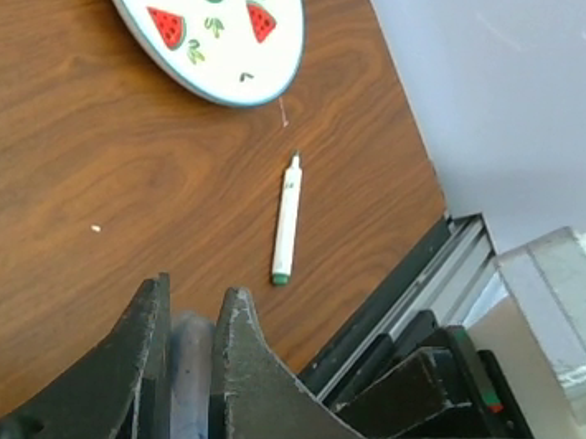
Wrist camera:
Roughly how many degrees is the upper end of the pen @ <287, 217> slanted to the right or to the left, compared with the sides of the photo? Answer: 7 degrees to the right.
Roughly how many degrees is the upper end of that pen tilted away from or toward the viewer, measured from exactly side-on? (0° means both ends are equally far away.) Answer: 26 degrees away from the viewer.
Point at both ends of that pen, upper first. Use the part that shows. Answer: <295, 150> and <279, 285>
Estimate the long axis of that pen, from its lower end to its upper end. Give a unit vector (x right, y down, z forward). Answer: [0.10, -0.89, 0.44]
